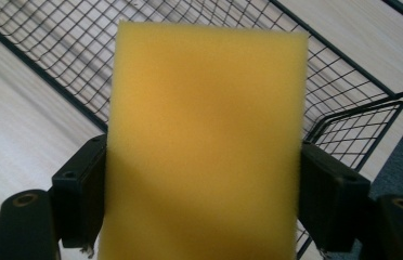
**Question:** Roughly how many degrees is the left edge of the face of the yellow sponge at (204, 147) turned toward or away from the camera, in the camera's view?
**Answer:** 8 deg toward.

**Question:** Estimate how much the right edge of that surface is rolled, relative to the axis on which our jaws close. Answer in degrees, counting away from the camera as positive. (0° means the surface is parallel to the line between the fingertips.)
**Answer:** 0

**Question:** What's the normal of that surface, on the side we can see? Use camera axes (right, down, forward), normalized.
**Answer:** x=0.12, y=0.00, z=-0.99

